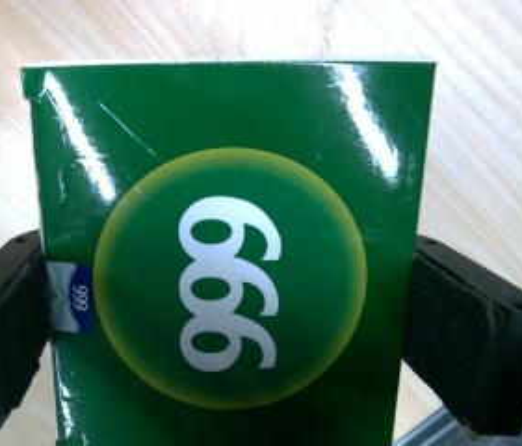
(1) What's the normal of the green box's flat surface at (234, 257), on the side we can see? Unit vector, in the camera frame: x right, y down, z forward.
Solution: (0.14, 0.21, -0.97)
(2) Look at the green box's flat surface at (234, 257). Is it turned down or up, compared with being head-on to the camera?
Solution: down
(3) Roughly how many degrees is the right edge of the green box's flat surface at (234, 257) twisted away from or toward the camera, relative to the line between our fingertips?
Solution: toward by 3°
